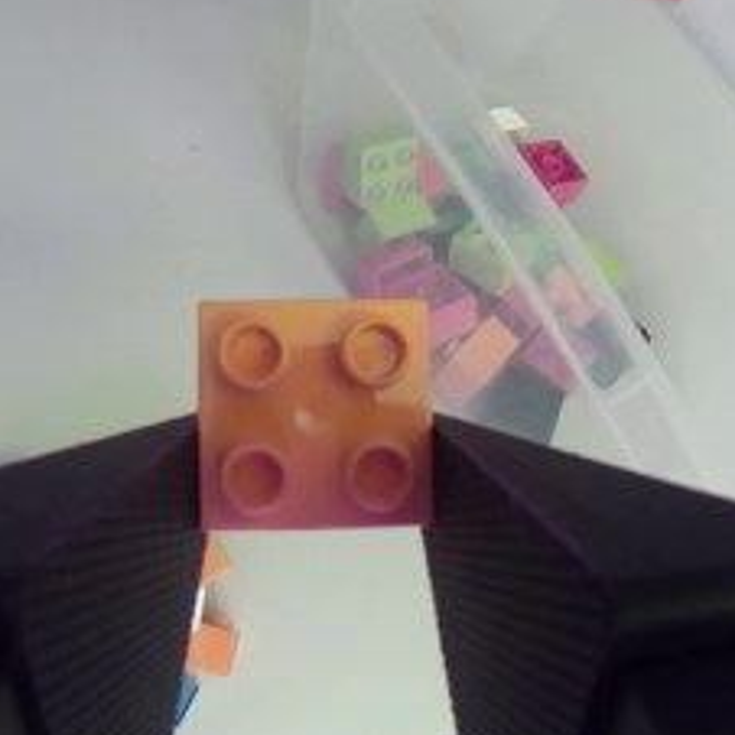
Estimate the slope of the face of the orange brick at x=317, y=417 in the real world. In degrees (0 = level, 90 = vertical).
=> 25 deg
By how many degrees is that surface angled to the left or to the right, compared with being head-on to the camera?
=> 0 deg
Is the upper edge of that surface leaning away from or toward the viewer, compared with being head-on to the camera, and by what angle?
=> toward by 4 deg
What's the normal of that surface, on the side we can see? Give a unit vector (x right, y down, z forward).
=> (0.07, 0.00, -1.00)
